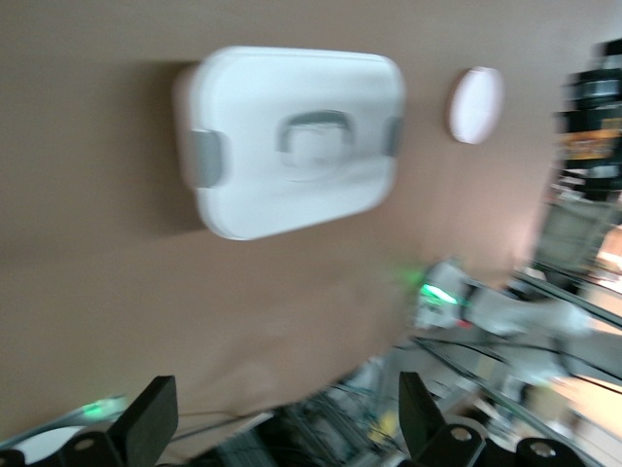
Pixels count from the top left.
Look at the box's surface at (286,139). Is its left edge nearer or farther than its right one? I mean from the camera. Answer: Nearer
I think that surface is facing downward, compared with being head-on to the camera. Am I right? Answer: Yep
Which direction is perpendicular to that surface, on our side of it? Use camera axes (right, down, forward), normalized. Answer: (0.58, 0.38, -0.72)
